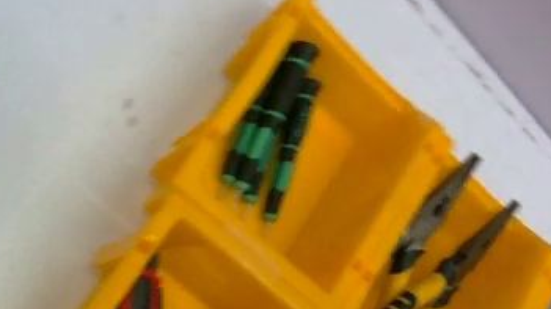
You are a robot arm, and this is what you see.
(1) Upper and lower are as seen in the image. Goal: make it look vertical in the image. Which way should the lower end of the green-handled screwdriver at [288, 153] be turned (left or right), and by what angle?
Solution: turn it right by 16°
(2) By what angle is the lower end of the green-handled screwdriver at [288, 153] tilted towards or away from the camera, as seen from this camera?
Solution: towards by 17°
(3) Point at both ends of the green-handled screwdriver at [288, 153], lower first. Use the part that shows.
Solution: [268, 222] and [310, 78]
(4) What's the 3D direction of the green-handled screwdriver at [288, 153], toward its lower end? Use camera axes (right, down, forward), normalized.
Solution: [-0.25, 0.93, -0.28]
